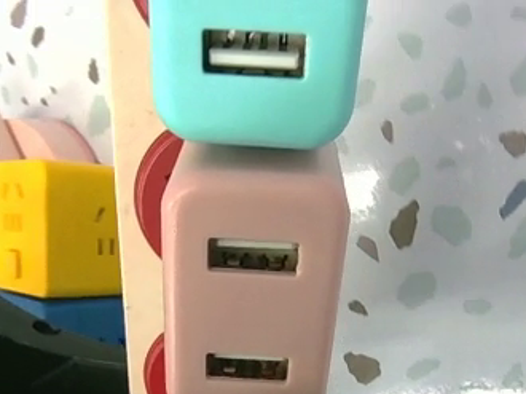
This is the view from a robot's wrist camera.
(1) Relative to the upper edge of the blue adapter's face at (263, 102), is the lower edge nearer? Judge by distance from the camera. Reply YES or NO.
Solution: NO
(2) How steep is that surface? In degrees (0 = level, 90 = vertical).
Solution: 35 deg
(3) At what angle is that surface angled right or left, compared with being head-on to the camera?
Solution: left by 3 deg
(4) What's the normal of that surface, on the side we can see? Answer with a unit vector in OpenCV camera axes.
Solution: (-0.06, 0.29, -0.95)
